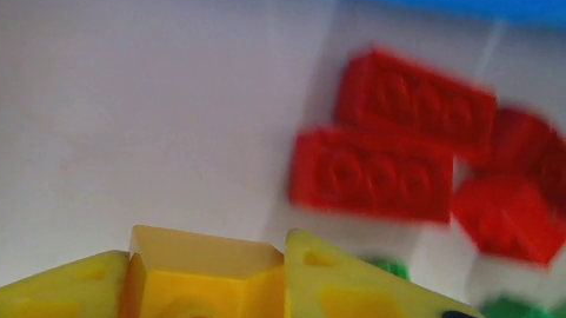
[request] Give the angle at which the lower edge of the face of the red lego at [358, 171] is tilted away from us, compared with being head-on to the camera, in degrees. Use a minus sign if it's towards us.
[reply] 0
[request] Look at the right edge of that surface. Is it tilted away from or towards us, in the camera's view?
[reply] away
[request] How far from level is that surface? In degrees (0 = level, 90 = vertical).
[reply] 1 deg
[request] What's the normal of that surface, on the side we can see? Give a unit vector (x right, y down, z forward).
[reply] (0.42, -0.02, -0.91)
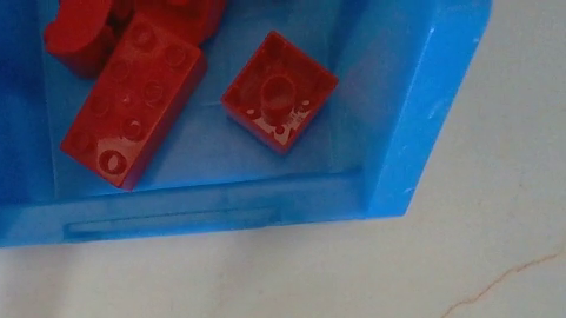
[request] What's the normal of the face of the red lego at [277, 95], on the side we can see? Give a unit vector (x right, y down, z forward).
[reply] (0.06, 0.05, -1.00)
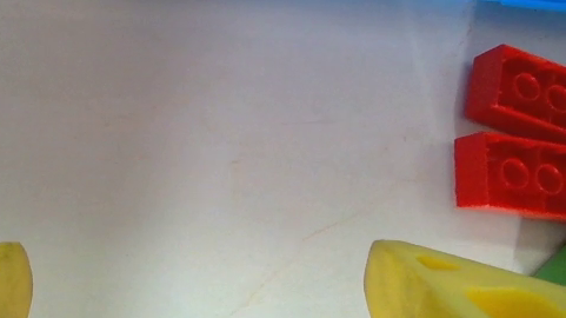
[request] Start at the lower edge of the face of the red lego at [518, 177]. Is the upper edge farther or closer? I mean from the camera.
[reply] farther
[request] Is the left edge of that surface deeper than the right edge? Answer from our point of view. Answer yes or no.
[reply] no
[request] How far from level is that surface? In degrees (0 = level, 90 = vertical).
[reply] 5 deg
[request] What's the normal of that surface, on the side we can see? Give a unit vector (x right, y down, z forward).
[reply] (0.37, -0.20, -0.91)
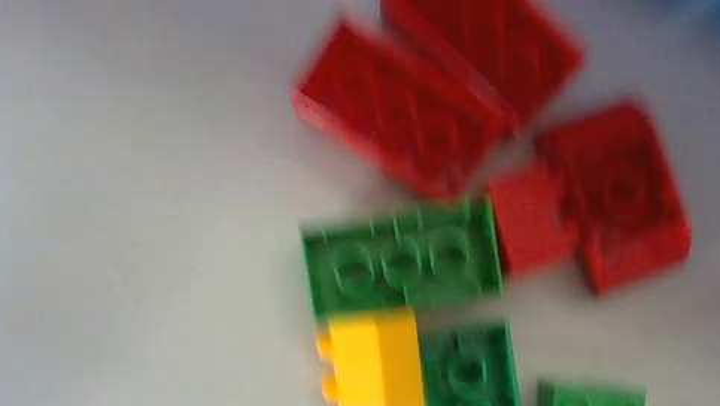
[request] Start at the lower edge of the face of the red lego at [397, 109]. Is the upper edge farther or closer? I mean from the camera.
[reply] farther
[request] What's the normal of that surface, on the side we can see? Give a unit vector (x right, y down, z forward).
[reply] (0.00, -0.19, -0.98)
